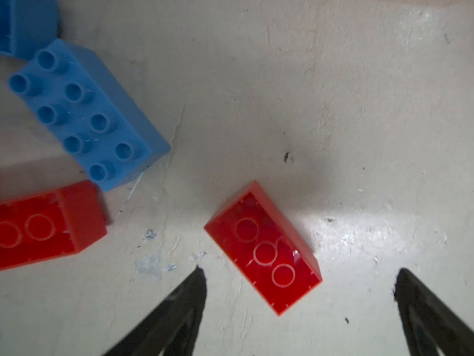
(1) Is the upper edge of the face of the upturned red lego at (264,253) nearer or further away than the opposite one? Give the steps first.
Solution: Normal (right, down, forward): (-0.19, 0.22, -0.96)
Result: Nearer.
